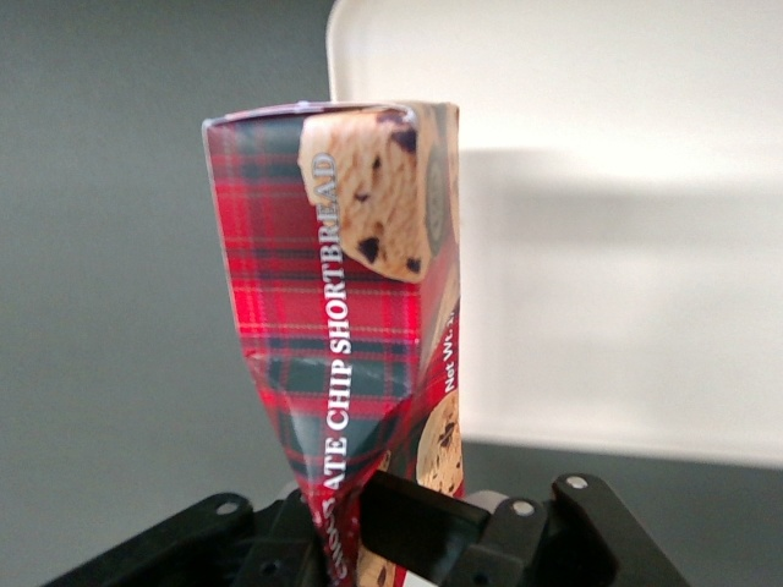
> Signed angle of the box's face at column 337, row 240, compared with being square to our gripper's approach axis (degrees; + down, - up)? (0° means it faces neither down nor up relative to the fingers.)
11
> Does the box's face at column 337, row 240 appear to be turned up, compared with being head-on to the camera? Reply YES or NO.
NO
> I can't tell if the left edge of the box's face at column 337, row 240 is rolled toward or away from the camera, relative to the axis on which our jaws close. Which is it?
away from the camera
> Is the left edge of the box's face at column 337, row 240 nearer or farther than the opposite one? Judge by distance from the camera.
farther
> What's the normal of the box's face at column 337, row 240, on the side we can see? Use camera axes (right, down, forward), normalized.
x=-0.24, y=0.34, z=-0.91
